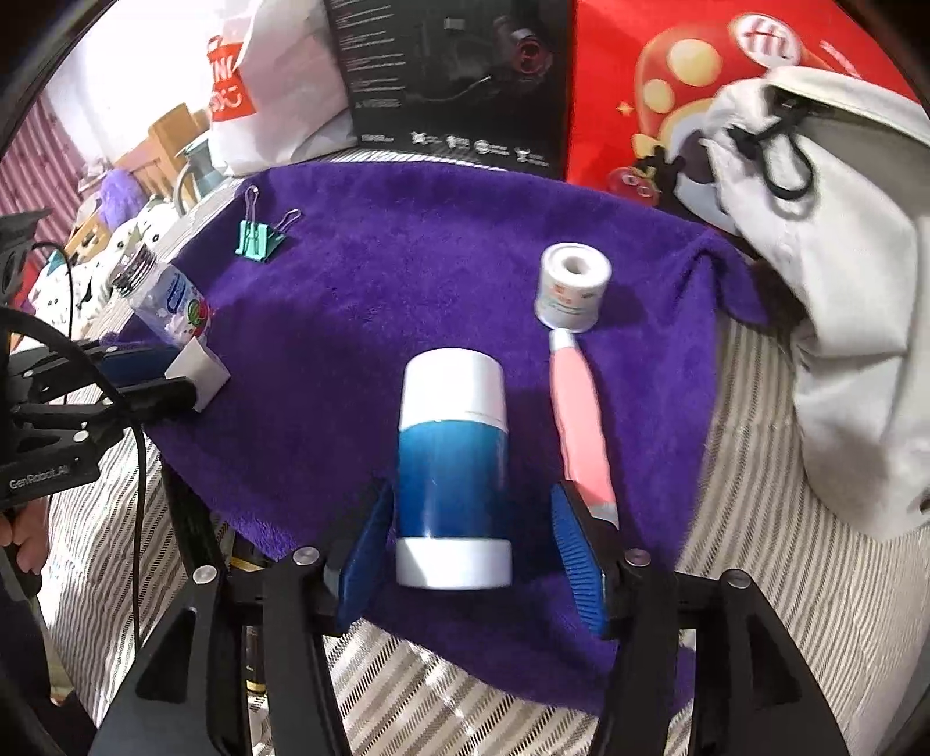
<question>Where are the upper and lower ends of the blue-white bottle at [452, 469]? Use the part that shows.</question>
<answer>[457, 348] and [449, 589]</answer>
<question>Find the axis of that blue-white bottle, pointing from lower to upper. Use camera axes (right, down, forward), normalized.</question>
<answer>x=0.02, y=-0.88, z=0.48</answer>
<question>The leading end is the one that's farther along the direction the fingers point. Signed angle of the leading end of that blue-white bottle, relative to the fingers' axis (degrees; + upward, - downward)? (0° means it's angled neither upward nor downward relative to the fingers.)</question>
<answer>49</answer>
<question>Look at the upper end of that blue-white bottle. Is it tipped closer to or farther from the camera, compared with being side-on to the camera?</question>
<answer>Farther</answer>
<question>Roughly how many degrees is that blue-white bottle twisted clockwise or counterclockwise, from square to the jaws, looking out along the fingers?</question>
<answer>CW by 1 degree</answer>
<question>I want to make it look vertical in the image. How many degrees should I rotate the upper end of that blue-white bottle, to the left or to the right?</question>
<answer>Turn it left by 2 degrees</answer>
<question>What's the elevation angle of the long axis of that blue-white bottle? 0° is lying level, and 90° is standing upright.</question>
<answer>0 degrees</answer>
